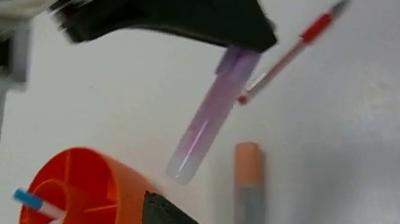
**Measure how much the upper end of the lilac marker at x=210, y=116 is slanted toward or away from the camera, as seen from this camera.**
away from the camera by 6°

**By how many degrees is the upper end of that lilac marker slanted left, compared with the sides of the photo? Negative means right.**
-28

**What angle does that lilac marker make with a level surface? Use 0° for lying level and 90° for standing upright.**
1°

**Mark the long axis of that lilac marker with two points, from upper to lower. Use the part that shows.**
x=247, y=47 and x=175, y=180

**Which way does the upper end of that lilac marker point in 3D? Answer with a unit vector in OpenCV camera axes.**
x=0.45, y=-0.89, z=0.10

